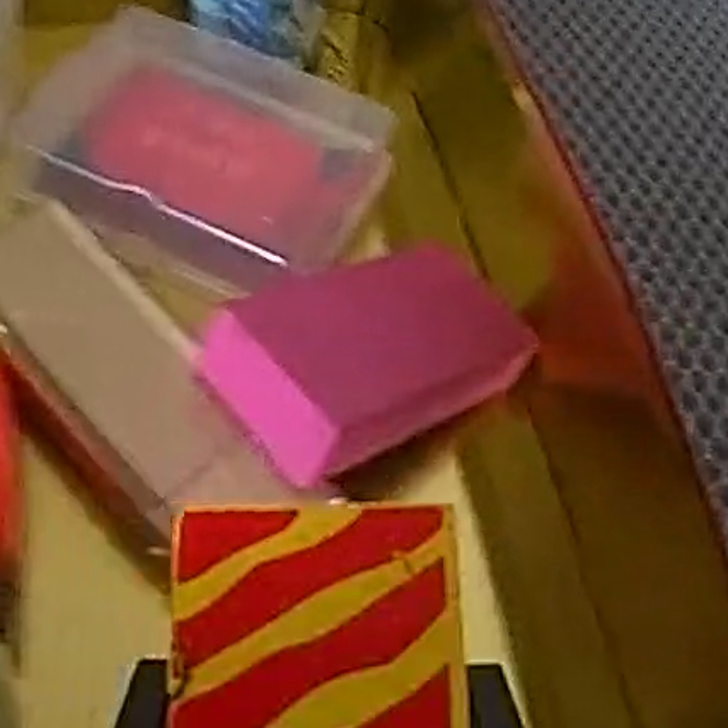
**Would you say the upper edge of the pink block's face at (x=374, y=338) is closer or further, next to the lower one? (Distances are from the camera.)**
further

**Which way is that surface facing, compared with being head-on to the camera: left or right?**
right

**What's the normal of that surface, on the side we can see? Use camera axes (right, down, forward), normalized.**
x=0.42, y=-0.63, z=-0.66

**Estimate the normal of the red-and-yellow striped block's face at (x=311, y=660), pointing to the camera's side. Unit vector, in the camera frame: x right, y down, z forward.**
x=0.03, y=-0.56, z=-0.83

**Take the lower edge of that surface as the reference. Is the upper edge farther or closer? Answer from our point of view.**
farther

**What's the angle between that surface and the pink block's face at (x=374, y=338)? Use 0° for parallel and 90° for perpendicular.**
25°

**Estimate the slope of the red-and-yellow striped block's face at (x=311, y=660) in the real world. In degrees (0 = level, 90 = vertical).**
7°

